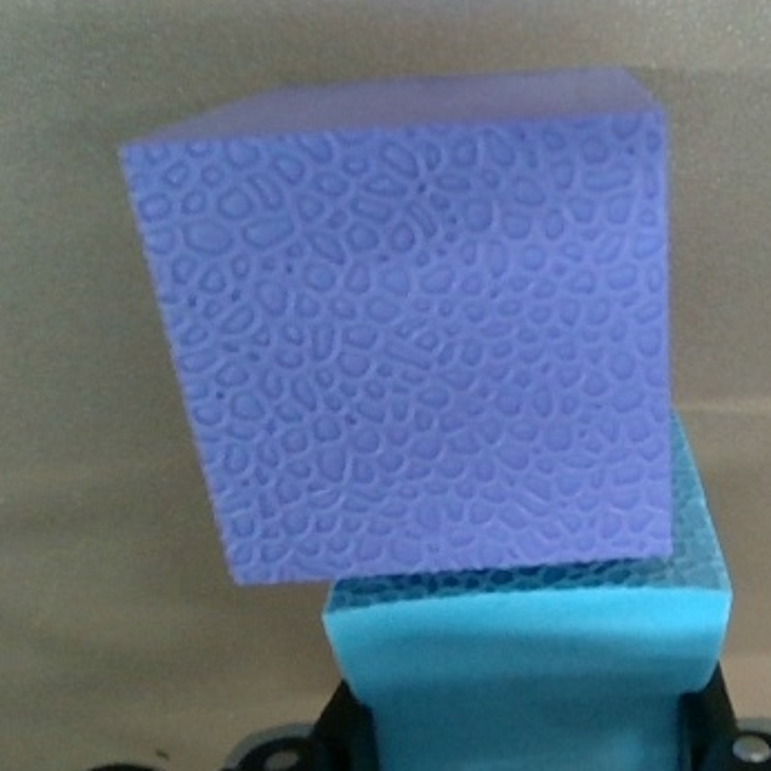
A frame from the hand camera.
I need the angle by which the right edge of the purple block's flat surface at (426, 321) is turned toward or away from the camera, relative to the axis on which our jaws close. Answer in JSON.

{"direction": "toward", "degrees": 1}

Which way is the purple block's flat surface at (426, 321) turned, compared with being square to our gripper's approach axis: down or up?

Down

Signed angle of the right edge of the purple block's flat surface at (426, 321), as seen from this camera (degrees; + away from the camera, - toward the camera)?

-11

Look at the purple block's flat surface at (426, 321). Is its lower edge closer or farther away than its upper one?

Farther away

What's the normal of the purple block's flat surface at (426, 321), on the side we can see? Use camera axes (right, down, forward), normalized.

(-0.21, 0.43, -0.88)

